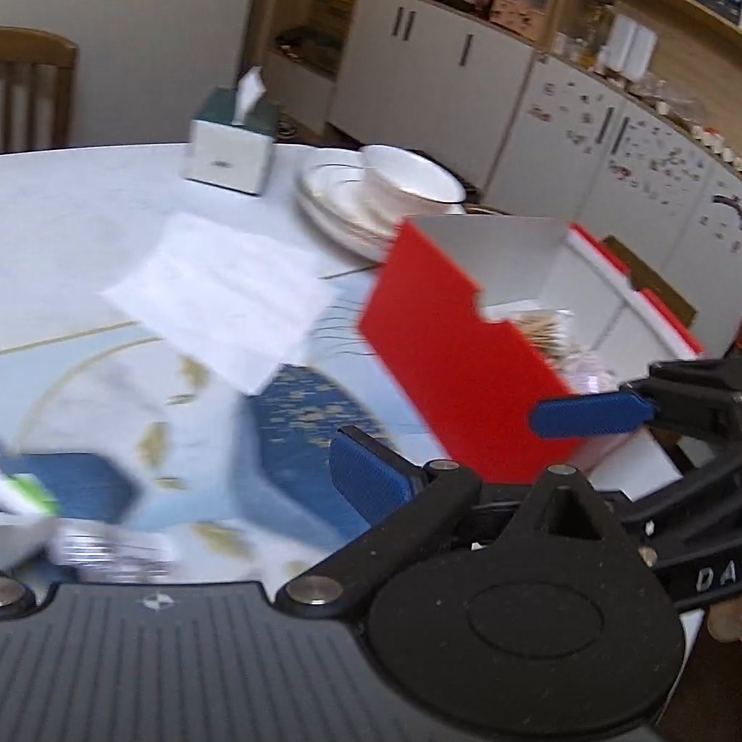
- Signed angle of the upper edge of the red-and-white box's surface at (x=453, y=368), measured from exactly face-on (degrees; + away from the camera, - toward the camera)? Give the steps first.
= Normal (right, down, forward): (-0.76, 0.15, -0.63)
Result: -12
